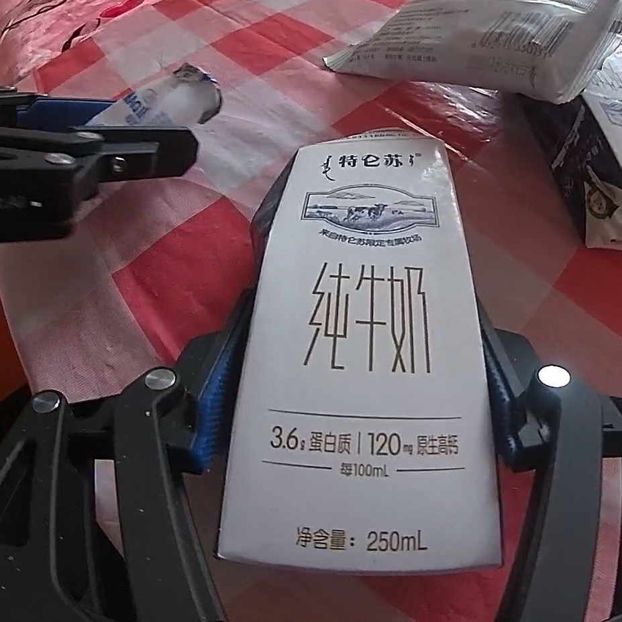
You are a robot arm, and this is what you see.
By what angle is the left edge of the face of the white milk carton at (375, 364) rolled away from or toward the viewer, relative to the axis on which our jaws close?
Toward by 1°

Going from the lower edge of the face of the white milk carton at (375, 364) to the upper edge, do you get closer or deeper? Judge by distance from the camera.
Deeper

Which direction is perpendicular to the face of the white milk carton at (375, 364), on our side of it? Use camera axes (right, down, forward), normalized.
x=-0.07, y=-0.53, z=-0.85

